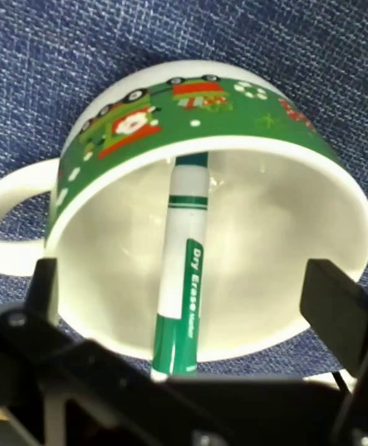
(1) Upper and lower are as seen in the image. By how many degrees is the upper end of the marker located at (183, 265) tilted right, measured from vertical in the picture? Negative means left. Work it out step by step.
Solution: Ends: upper (194, 152); lower (171, 383)
Result: 5
